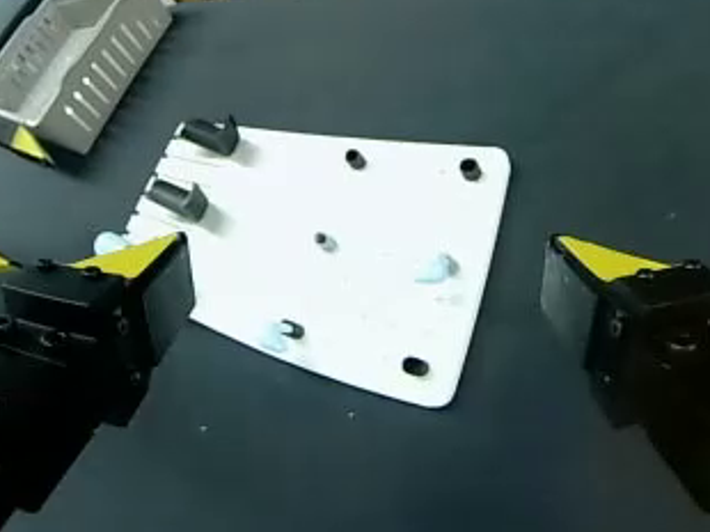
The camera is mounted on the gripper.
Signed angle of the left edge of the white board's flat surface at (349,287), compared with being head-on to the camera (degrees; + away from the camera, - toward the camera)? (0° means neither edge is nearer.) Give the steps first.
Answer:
Normal (right, down, forward): [-0.40, -0.31, -0.86]
Result: 25
